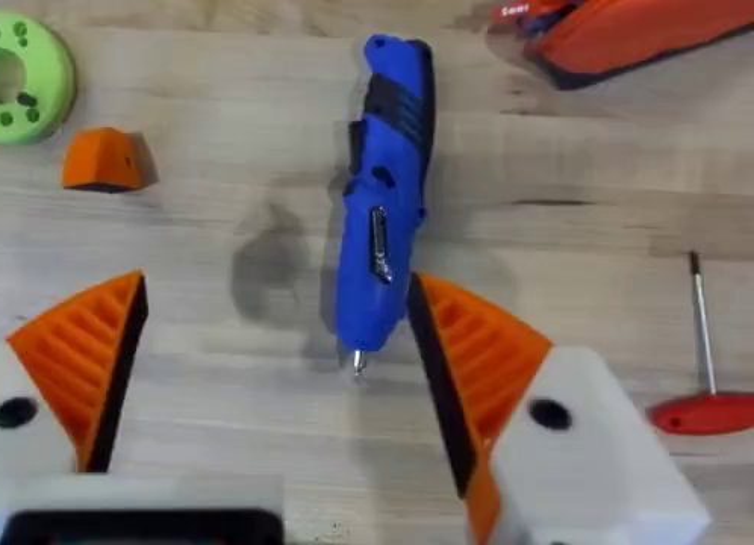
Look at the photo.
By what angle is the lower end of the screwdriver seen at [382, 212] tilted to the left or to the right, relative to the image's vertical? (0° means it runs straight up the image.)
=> Left by 9°
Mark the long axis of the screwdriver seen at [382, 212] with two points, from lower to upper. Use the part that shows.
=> [357, 376] and [409, 36]
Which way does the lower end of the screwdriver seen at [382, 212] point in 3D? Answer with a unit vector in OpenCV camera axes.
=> [-0.15, 0.99, 0.04]
